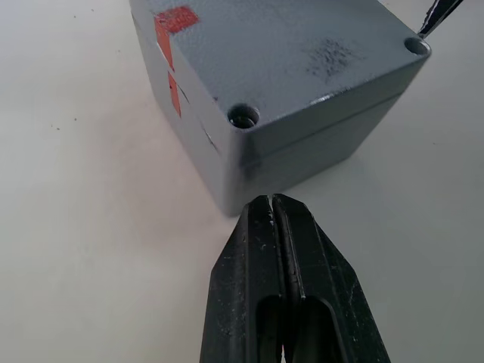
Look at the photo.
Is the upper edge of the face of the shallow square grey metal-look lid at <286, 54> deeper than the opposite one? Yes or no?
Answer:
yes
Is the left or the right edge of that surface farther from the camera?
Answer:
right
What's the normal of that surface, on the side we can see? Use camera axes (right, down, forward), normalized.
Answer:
[0.07, -0.45, -0.89]
